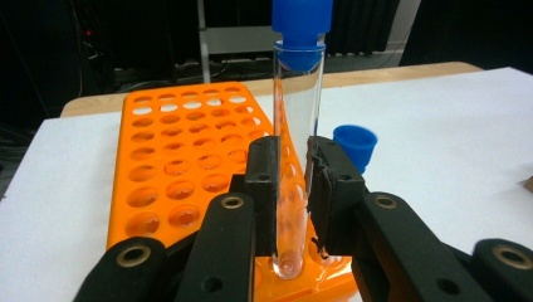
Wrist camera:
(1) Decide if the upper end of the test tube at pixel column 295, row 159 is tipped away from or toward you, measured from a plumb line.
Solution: away from me
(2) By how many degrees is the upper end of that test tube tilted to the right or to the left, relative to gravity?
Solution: to the left by 5°
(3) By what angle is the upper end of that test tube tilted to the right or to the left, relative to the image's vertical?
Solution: to the right by 3°
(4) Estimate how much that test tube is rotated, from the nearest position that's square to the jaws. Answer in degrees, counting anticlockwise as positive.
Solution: 0
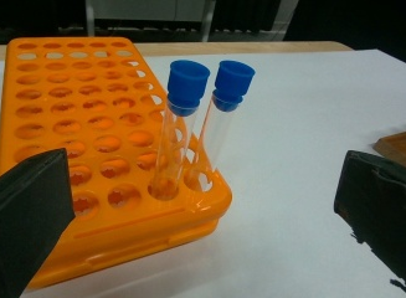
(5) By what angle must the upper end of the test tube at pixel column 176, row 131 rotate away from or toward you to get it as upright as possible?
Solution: turn it toward me by 1°
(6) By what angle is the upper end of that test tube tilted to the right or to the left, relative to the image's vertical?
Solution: to the right by 11°
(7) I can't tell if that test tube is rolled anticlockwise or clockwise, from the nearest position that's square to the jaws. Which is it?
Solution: clockwise
